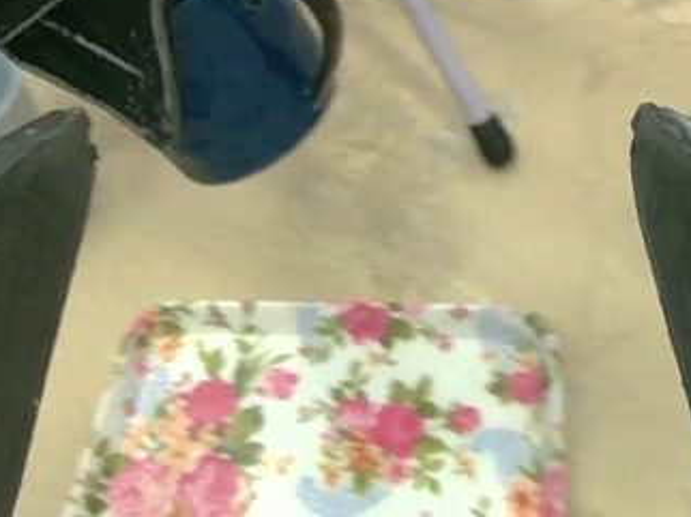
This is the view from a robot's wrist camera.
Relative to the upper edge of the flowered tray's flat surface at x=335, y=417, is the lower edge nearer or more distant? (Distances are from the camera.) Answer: Nearer.
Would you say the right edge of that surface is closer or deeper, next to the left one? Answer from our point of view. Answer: Closer.
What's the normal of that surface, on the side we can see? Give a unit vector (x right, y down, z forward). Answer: (-0.23, -0.53, -0.81)
